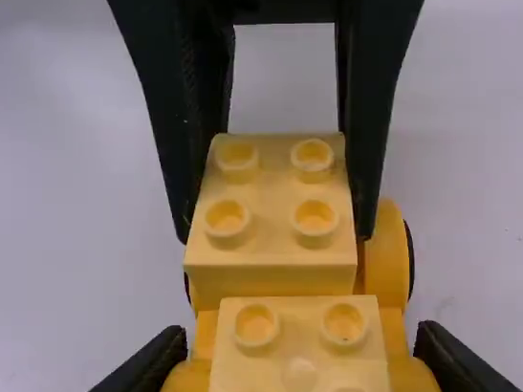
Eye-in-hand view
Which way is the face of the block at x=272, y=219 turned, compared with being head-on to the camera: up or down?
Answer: up
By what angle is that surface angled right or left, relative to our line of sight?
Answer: left by 4°
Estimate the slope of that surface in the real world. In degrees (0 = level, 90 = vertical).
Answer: 5°
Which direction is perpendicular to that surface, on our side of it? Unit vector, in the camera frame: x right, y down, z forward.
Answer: (-0.08, -0.61, -0.79)
